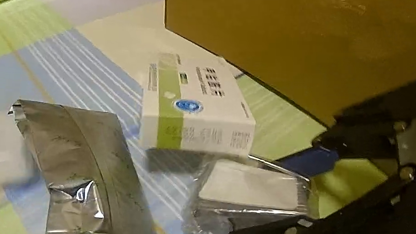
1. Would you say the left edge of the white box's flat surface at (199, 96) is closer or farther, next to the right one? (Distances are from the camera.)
Closer.
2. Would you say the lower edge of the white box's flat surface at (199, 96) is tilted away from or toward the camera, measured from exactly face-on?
Toward.
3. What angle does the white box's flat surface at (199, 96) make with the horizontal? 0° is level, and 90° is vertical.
9 deg.
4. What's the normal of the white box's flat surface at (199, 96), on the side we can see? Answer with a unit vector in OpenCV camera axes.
x=0.14, y=-0.82, z=-0.56
